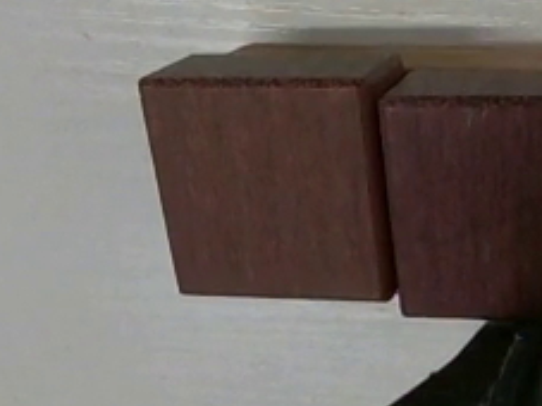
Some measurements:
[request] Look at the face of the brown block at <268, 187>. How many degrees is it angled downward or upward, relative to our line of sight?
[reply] 22° downward
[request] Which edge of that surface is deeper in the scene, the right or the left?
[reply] the left edge
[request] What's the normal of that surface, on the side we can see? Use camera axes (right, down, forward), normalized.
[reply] x=-0.40, y=0.35, z=-0.84
